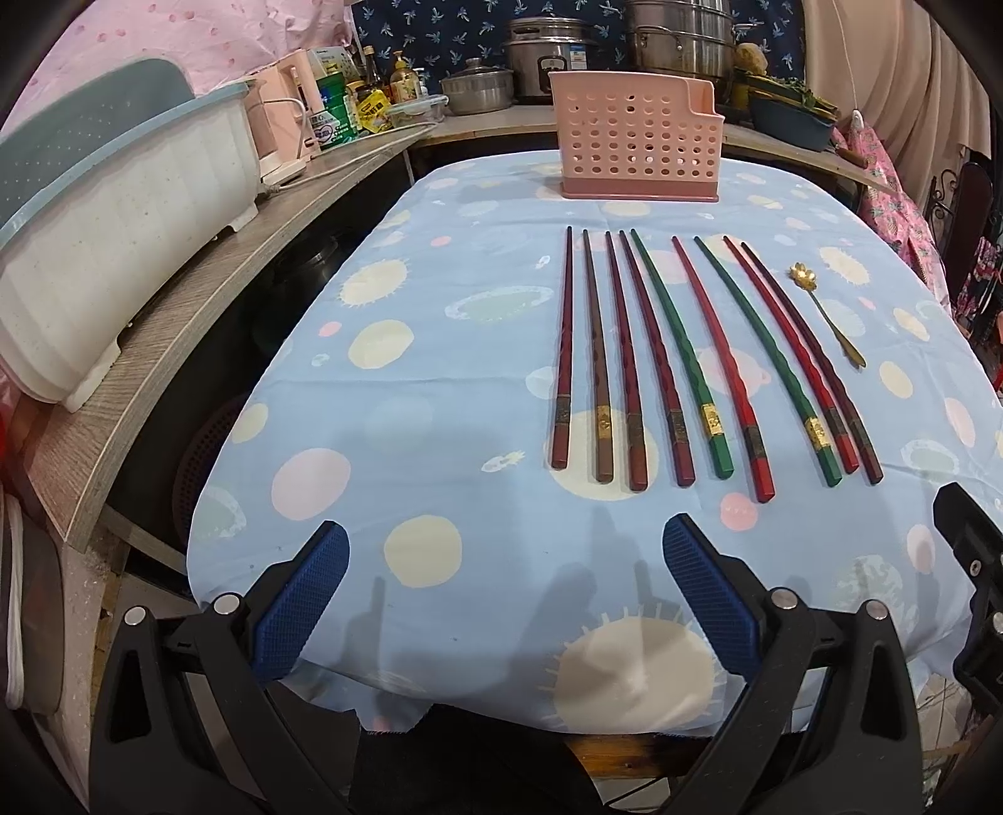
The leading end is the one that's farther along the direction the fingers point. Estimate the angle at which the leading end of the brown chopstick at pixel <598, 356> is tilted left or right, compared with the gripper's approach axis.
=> 8 degrees right
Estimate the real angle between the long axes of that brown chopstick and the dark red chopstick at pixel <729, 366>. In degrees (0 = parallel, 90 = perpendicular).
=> 0 degrees
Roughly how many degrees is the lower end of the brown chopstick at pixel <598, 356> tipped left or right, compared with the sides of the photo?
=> 5 degrees right
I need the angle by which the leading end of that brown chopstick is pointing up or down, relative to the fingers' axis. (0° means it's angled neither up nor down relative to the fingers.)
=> 36 degrees up
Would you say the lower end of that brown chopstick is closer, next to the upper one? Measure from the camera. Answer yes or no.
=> yes
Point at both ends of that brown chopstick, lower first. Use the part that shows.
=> <605, 483> and <584, 230>
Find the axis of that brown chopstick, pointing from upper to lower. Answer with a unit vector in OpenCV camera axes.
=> (-0.12, 0.78, -0.62)
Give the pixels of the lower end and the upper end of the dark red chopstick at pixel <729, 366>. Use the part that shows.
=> <767, 501> and <673, 237>
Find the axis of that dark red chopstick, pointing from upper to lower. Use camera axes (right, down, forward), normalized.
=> (-0.12, 0.78, -0.61)
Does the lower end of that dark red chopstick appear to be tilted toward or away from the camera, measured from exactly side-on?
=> toward the camera
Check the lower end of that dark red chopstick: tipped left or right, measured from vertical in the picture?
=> right
